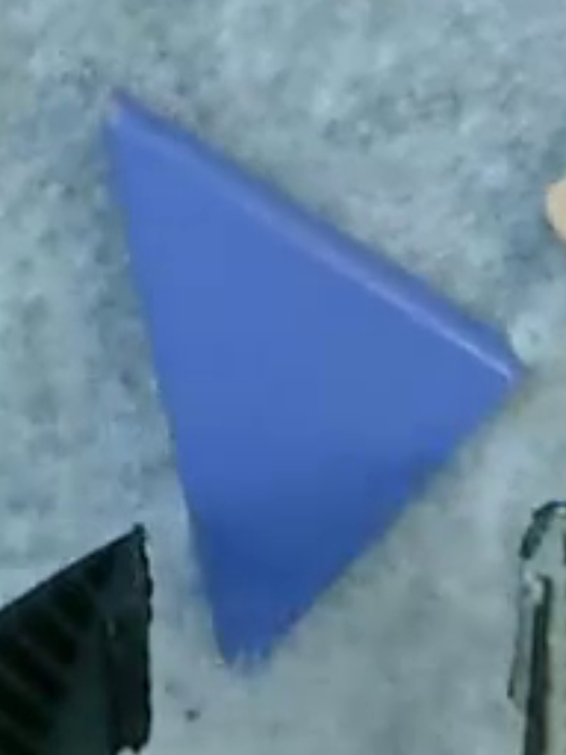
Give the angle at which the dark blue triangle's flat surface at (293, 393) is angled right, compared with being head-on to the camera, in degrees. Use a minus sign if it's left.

5

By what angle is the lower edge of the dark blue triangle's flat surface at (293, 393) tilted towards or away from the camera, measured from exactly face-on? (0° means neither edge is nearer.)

28° away

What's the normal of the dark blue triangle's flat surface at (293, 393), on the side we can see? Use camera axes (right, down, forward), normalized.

[0.07, 0.46, -0.89]

